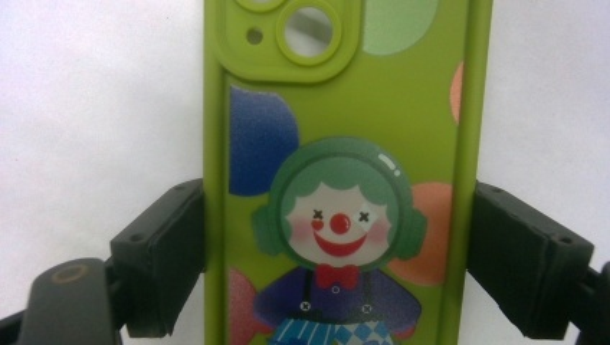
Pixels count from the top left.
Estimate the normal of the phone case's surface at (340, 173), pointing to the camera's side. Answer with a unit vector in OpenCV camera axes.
x=-0.01, y=0.11, z=-0.99
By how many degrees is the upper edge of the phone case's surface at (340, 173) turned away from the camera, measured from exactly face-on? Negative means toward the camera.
-7
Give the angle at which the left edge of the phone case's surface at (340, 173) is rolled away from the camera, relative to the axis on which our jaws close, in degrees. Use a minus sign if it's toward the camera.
1
